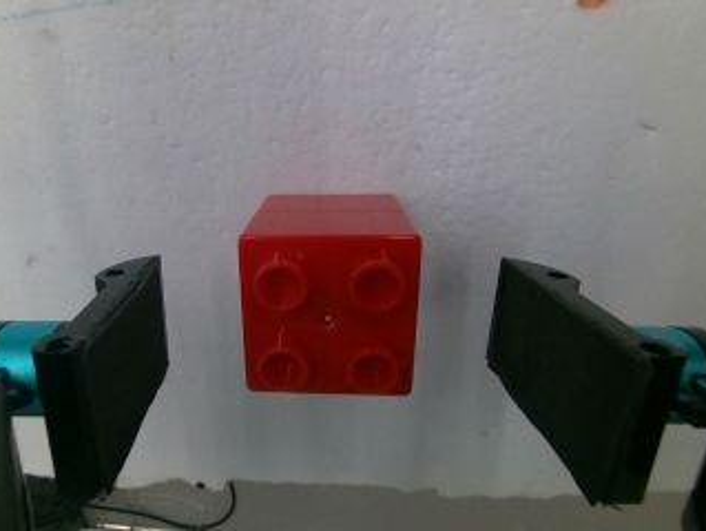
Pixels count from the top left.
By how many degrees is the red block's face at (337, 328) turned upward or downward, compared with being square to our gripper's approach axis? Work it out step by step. Normal (right, down, forward): (0.05, 0.29, -0.95)
Fingers: (-0.14, -0.30, 0.94)
Result: 0 deg.
